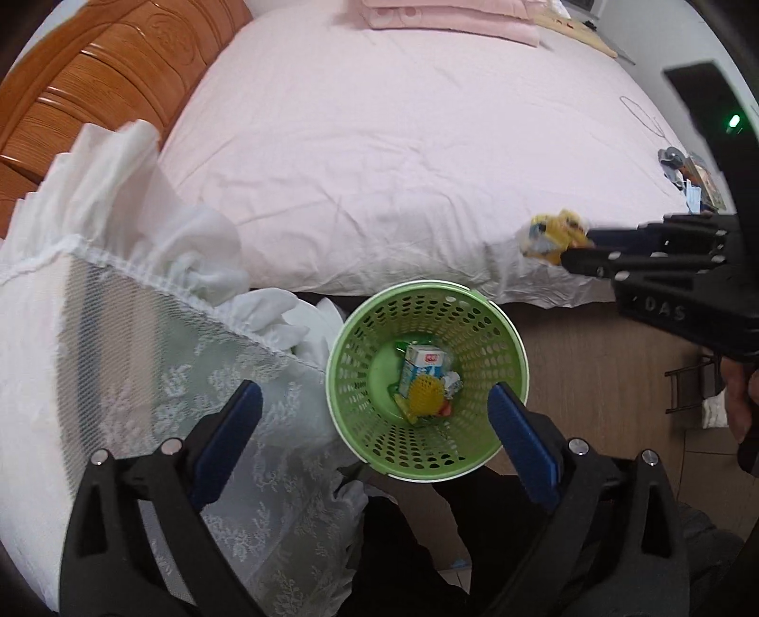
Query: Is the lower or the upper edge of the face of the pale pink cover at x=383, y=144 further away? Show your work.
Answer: Normal (right, down, forward): (-0.04, -0.24, -0.97)
Result: Upper.
